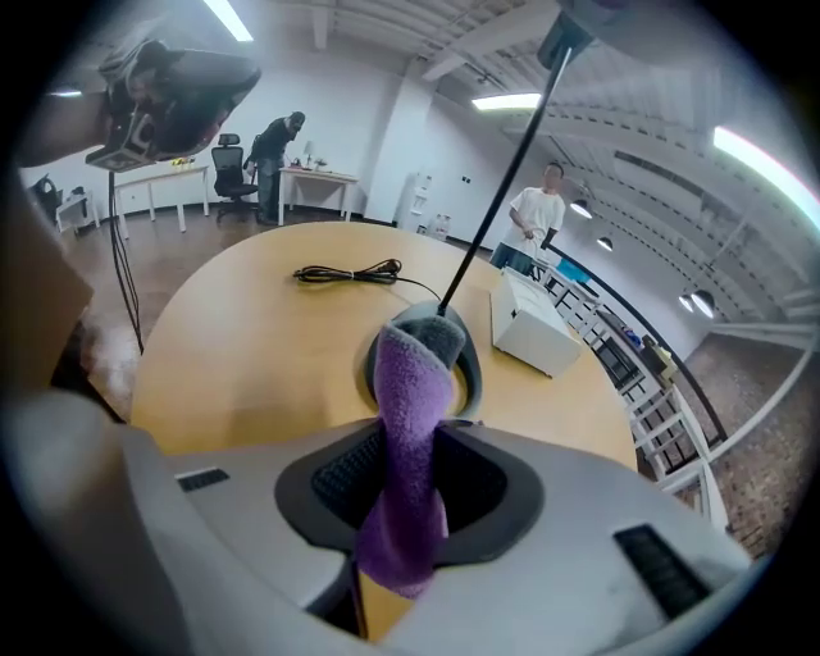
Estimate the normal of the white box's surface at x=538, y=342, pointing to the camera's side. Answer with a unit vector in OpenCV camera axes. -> x=-0.33, y=0.51, z=-0.79
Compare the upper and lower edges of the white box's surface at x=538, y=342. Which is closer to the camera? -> Upper.
